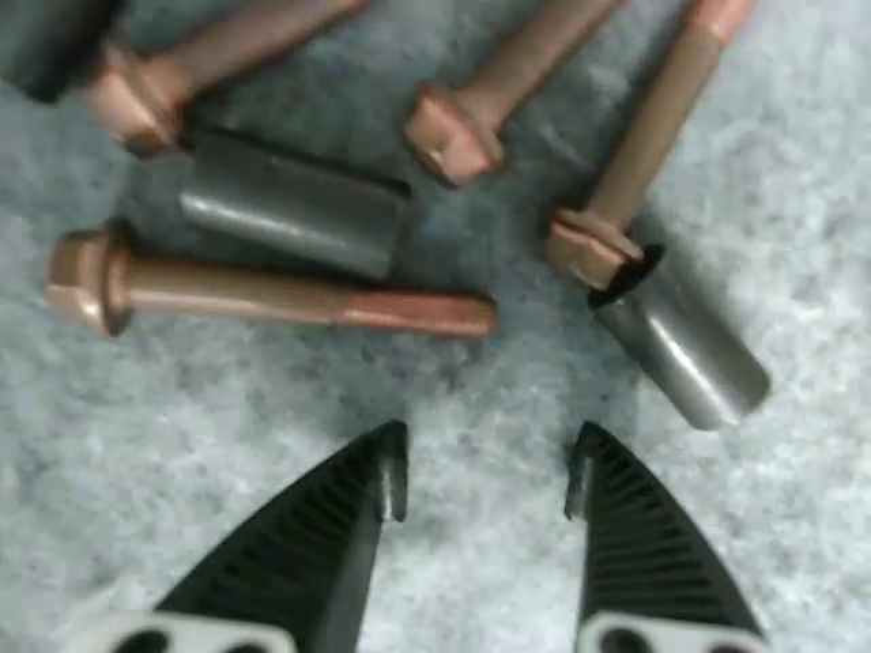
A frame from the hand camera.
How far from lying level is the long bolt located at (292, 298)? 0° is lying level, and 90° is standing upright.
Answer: 3°
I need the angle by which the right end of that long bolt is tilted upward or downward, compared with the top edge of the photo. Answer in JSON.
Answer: {"direction": "down", "degrees": 6}
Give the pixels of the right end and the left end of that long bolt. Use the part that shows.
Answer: (496, 321) and (47, 271)
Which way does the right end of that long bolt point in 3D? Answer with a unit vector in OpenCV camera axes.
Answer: [0.98, 0.11, 0.15]
